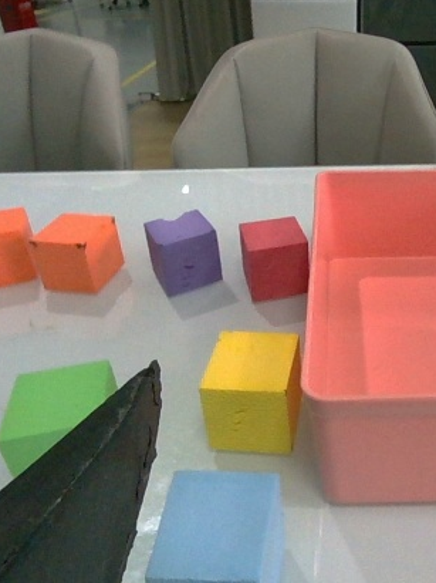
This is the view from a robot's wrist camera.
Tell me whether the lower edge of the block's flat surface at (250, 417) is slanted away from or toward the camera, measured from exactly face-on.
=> away from the camera
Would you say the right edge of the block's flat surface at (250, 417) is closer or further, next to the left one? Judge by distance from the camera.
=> closer
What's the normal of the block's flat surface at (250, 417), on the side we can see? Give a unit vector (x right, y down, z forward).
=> (-0.27, 0.55, -0.79)
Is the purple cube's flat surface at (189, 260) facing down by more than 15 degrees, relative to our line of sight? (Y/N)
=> Y
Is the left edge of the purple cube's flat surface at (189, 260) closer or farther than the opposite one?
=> closer
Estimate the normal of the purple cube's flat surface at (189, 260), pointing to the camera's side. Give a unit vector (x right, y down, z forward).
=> (0.35, 0.52, -0.78)
